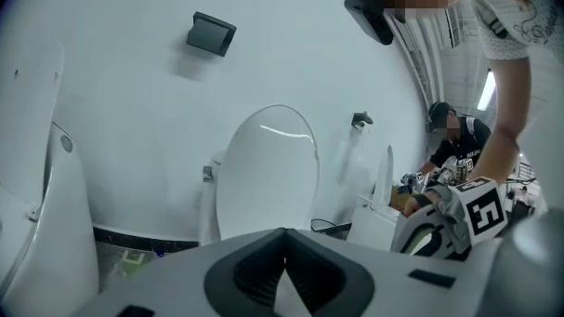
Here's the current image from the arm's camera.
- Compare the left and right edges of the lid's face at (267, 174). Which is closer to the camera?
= the left edge
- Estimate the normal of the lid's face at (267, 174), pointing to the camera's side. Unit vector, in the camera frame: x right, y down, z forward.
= x=0.54, y=0.04, z=-0.84
